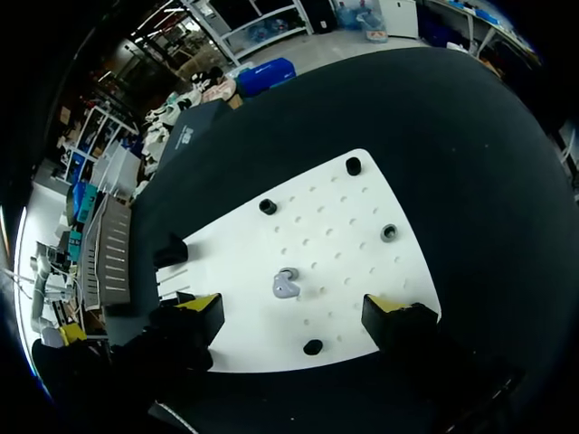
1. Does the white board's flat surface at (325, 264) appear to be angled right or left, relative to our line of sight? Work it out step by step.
Normal (right, down, forward): x=-0.37, y=-0.28, z=-0.88
Result: Left.
